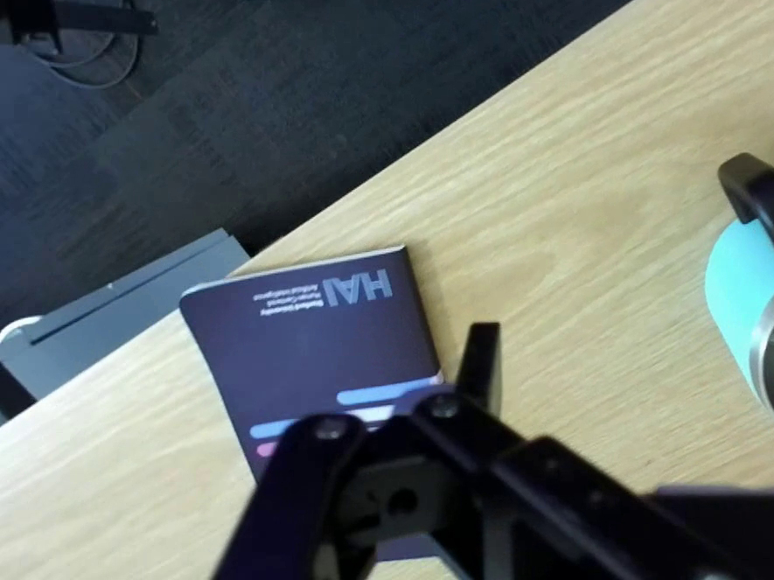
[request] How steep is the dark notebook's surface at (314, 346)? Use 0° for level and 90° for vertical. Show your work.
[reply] Normal (right, down, forward): (-0.25, 0.38, -0.89)
Up: (-0.28, 0.37, -0.89)
Result: 2 deg
